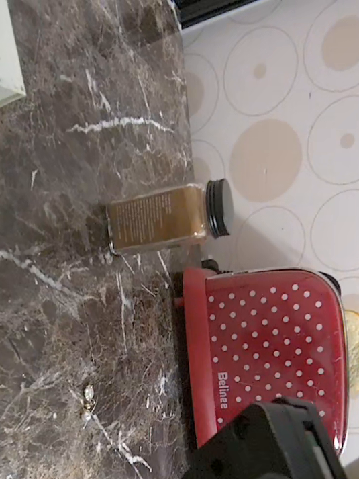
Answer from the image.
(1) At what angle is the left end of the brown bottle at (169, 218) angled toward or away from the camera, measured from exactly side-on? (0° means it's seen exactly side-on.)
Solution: 18° away.
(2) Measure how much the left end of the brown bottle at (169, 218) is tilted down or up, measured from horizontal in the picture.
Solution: 11° down.
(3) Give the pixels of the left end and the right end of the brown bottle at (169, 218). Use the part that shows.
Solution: (109, 230) and (232, 206)
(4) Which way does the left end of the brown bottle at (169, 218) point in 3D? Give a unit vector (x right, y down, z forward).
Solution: x=-0.95, y=0.13, z=0.28
